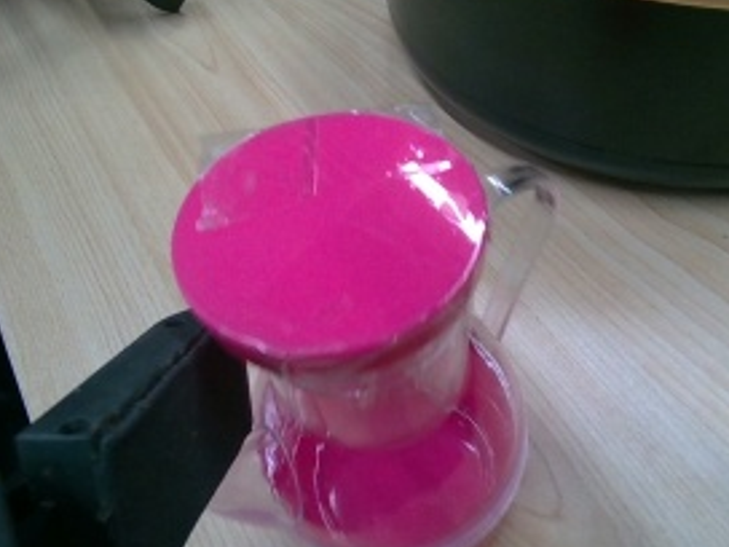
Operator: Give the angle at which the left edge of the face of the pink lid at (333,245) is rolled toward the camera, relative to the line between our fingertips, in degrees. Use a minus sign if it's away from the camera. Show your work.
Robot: Normal (right, down, forward): x=-0.16, y=-0.53, z=-0.83
Line between the fingertips: x=0.99, y=0.00, z=-0.13
Result: -3
